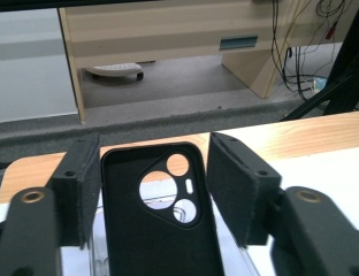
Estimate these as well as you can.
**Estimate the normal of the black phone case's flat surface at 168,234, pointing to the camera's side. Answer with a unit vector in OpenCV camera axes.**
(0.21, -0.47, -0.86)

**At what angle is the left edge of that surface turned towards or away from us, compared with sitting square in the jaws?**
Towards us by 2°

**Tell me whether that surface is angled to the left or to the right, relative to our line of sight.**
To the right

